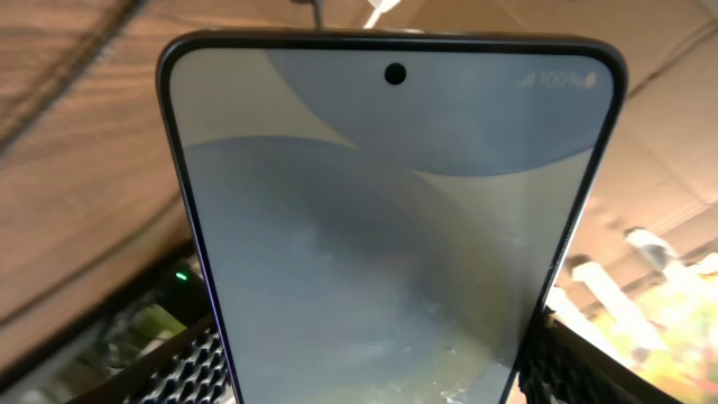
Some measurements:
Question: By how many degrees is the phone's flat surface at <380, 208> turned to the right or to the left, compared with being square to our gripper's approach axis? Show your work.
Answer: Normal (right, down, forward): (-0.01, 0.43, -0.90)
Fingers: (0.01, -0.44, 0.90)
Result: 0 degrees

